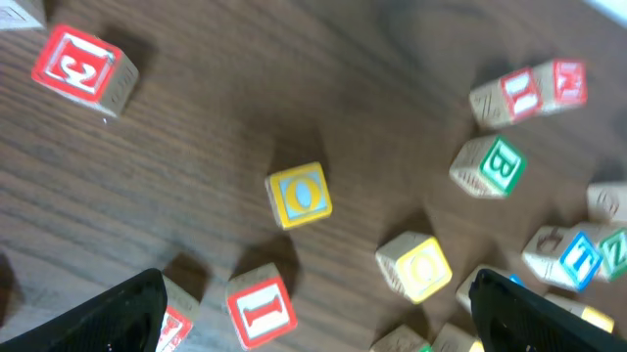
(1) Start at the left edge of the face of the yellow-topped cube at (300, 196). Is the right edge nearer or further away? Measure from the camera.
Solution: further away
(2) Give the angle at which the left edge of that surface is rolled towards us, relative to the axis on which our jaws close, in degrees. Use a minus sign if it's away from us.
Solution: 13
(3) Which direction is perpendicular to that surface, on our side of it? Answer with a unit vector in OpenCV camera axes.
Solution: (0.23, -0.03, -0.97)
